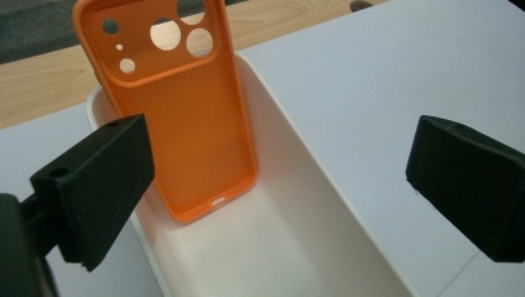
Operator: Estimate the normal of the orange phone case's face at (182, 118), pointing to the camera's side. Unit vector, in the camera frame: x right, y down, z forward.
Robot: (0.48, 0.45, -0.76)
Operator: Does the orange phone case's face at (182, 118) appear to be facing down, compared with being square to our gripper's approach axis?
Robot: Yes
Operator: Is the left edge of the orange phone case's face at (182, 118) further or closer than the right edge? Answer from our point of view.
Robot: Closer
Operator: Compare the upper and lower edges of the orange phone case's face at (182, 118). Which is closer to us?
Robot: Upper
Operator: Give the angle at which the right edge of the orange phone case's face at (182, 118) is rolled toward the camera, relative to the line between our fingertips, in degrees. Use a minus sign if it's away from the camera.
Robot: -29
